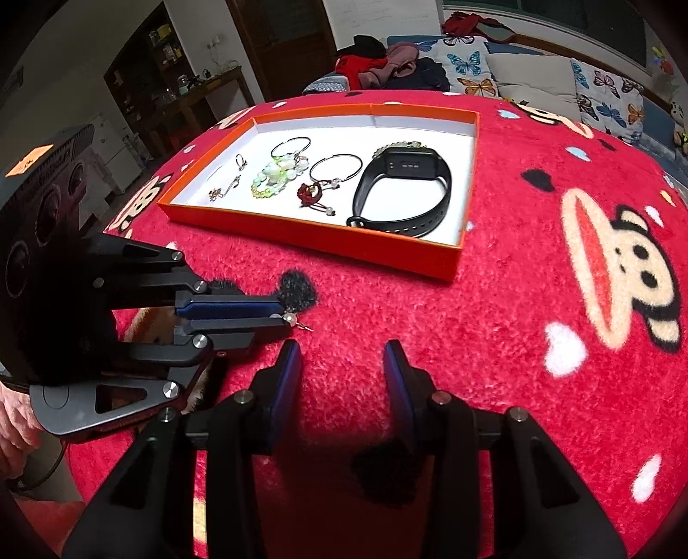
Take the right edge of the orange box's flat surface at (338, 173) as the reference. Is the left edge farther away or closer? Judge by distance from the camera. farther away
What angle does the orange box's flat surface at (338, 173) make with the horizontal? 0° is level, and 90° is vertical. 0°
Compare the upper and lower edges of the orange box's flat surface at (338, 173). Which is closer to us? lower
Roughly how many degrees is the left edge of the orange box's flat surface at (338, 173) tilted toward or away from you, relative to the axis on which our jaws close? 12° away
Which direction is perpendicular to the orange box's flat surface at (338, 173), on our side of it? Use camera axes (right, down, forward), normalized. (-0.22, -0.54, -0.81)
